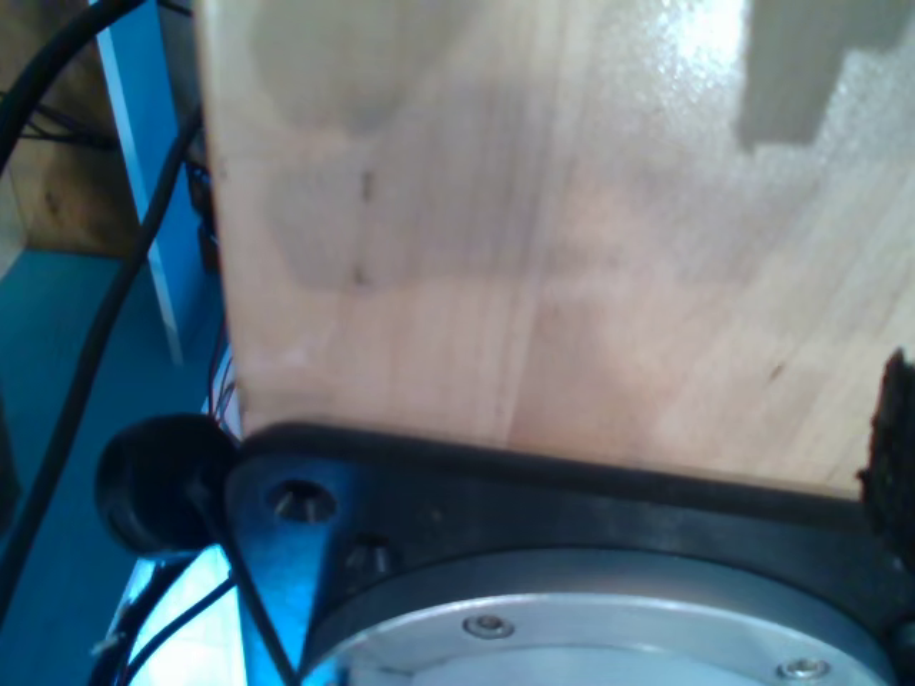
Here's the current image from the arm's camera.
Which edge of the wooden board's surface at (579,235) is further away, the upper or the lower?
lower
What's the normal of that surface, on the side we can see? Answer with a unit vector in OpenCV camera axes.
[-0.08, 0.68, -0.73]
